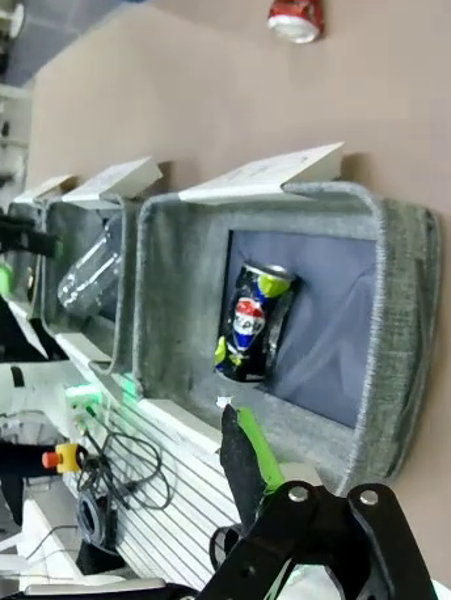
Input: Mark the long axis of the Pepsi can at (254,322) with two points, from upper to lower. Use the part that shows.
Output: (268,263) and (237,381)
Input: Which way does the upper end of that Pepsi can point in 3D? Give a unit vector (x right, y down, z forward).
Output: (0.23, -0.95, -0.23)
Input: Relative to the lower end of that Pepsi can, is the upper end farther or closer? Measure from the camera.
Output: closer
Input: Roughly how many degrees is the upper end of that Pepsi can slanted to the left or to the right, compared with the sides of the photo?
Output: 15° to the right
